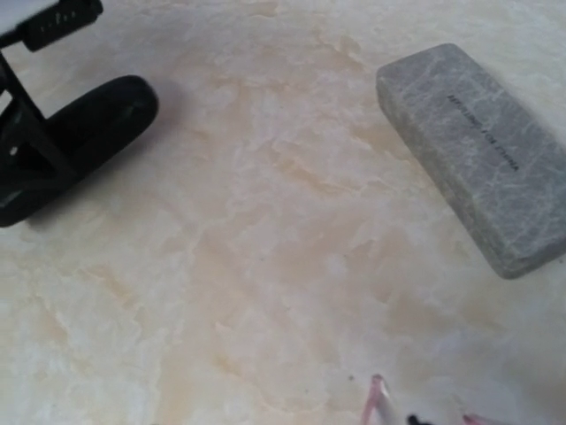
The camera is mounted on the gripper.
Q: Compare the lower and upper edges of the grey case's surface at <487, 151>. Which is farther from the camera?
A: upper
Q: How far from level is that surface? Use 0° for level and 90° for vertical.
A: 1°
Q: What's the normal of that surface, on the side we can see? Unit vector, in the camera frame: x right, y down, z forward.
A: [-0.22, -0.52, -0.83]
